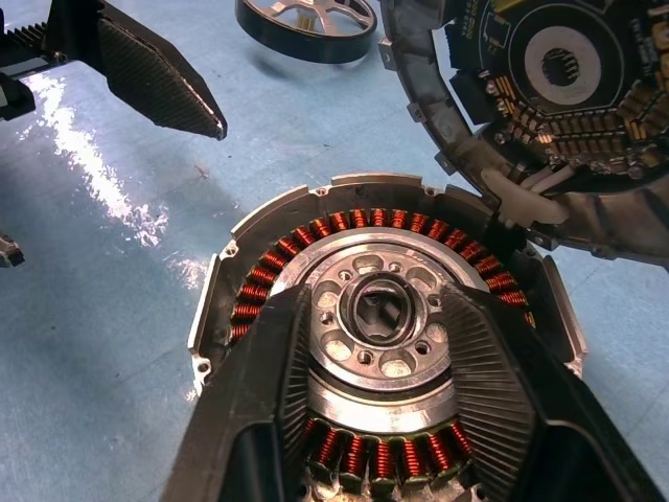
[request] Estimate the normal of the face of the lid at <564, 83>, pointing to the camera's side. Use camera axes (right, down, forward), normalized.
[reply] x=-0.77, y=0.61, z=-0.19
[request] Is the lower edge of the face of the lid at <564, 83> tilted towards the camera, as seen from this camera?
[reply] no
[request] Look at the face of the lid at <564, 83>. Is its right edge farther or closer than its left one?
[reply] closer
